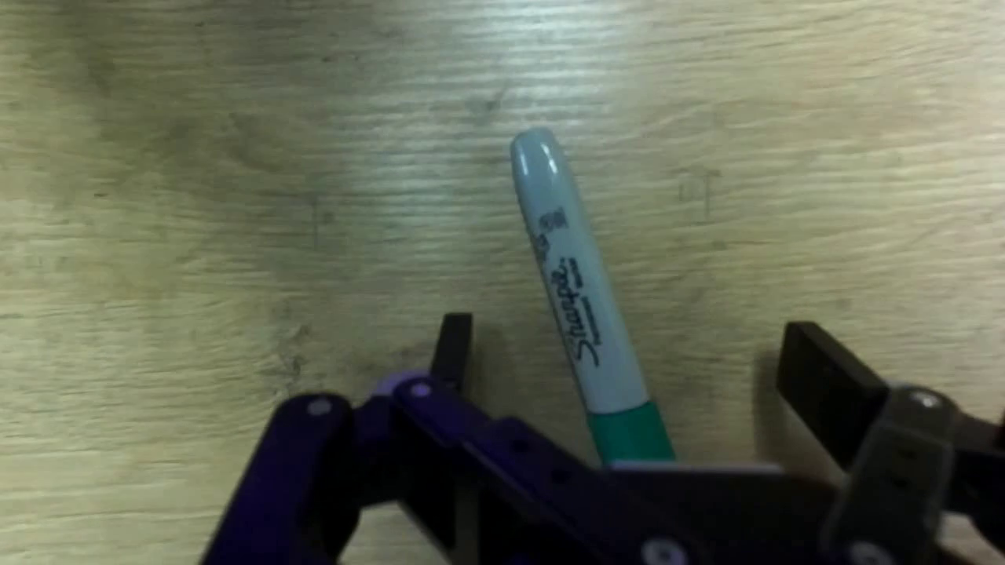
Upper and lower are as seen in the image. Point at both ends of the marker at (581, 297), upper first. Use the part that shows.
(527, 131) and (638, 469)
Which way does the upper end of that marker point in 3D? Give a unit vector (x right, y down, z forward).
[-0.31, -0.95, 0.03]
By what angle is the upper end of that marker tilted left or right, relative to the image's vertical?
18° left
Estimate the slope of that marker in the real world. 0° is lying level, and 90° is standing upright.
3°
